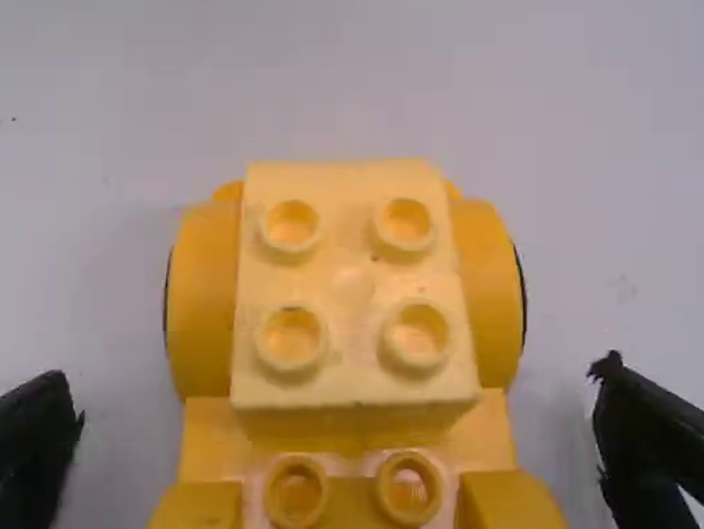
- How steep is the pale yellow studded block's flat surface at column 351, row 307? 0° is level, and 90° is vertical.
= 2°
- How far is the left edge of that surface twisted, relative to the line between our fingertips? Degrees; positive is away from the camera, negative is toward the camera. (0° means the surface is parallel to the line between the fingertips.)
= -2
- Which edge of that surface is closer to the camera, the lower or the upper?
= lower
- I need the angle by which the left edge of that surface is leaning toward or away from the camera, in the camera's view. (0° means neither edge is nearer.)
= toward by 3°
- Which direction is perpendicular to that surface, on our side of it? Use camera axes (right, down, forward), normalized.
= x=0.06, y=-0.39, z=-0.92
